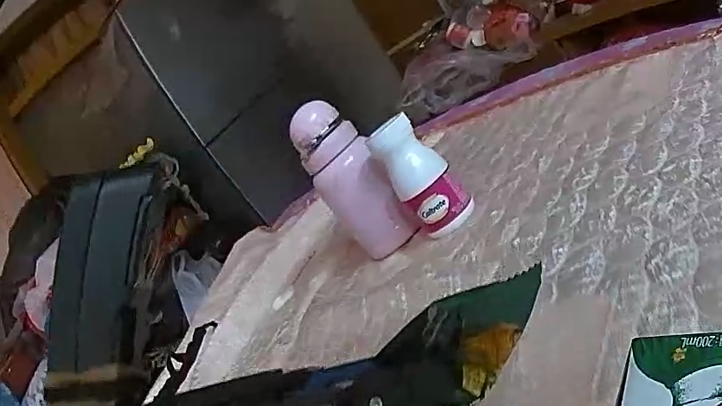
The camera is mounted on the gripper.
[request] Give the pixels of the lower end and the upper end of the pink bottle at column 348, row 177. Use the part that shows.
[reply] column 394, row 250 and column 305, row 103
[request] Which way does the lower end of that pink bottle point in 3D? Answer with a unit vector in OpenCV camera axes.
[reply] (0.56, 0.82, 0.11)
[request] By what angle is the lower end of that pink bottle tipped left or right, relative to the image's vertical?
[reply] right by 31 deg
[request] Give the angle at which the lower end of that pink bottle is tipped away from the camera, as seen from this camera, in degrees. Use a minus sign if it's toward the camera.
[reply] 3
